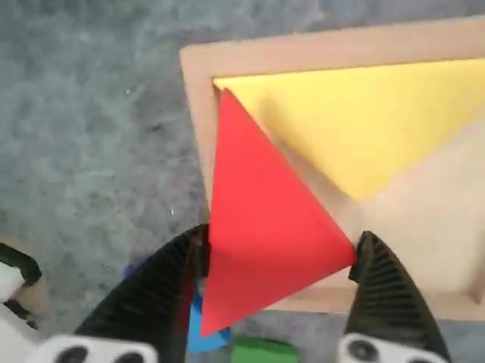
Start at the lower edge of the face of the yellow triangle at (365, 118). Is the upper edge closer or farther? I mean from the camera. closer
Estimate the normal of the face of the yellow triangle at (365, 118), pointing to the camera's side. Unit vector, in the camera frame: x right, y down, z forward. x=-0.09, y=0.50, z=-0.86
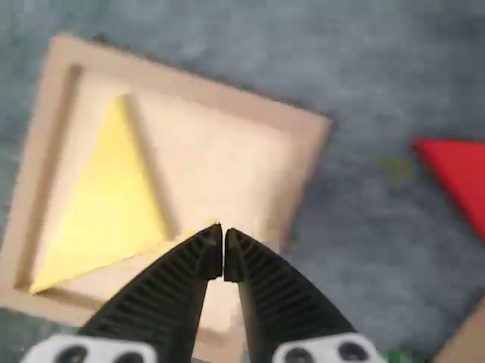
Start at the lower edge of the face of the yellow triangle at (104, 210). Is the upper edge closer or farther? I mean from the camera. closer
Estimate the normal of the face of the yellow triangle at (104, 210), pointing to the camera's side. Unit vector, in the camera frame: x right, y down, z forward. x=-0.13, y=0.09, z=-0.99
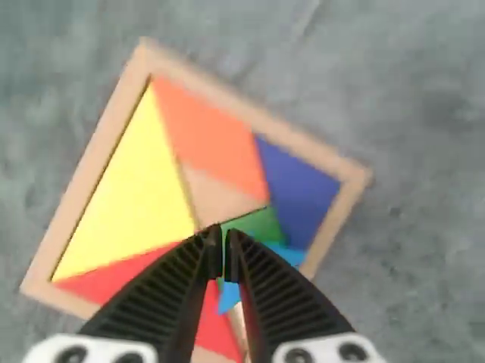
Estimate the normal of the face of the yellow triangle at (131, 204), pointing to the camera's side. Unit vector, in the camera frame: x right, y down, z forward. x=0.04, y=0.09, z=-1.00
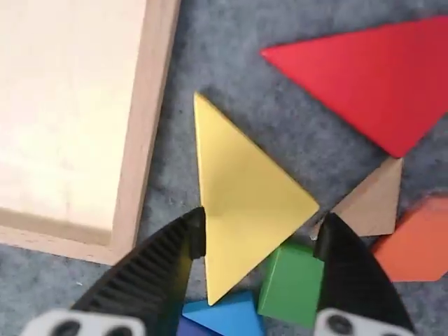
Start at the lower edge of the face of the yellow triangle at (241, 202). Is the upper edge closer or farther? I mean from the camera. closer
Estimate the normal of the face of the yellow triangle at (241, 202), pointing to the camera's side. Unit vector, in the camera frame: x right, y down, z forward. x=-0.02, y=0.34, z=-0.94
